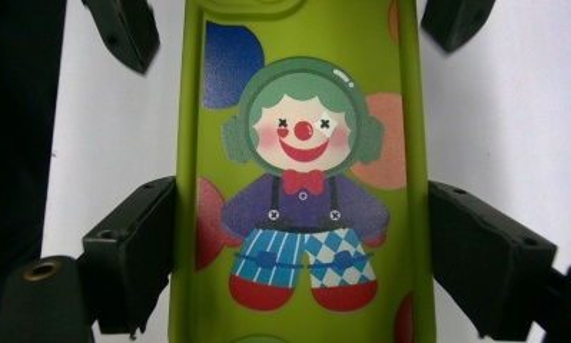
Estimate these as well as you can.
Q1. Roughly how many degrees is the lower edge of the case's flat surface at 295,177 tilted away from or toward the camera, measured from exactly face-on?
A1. 7 degrees toward

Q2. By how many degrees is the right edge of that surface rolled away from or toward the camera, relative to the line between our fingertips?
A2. 2 degrees toward

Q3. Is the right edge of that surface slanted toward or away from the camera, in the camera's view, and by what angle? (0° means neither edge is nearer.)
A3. 4 degrees away

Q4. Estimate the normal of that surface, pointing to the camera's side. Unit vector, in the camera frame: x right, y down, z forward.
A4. (0.04, -0.15, -0.99)

